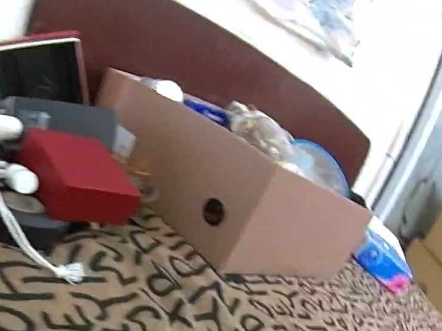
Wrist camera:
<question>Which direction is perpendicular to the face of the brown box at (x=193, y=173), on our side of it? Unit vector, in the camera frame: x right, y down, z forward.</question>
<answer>(-0.58, -0.15, -0.80)</answer>
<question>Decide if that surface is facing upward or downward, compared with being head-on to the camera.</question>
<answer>Upward</answer>
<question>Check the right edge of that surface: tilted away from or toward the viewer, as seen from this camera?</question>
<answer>Toward the viewer</answer>
